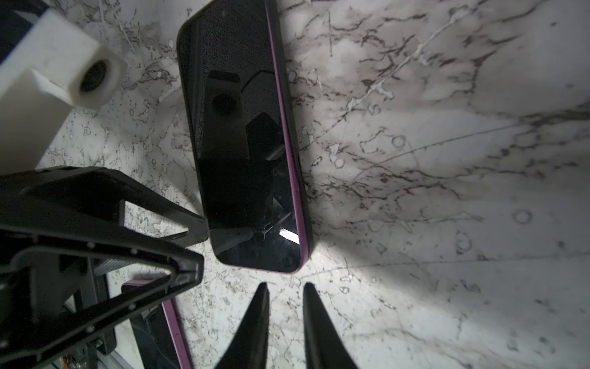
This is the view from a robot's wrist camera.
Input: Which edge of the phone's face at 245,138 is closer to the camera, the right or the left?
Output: the right edge
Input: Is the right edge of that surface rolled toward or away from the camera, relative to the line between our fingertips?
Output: toward the camera
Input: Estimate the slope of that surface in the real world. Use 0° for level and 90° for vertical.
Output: 1°
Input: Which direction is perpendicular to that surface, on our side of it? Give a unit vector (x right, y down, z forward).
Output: (-0.41, 0.17, -0.90)
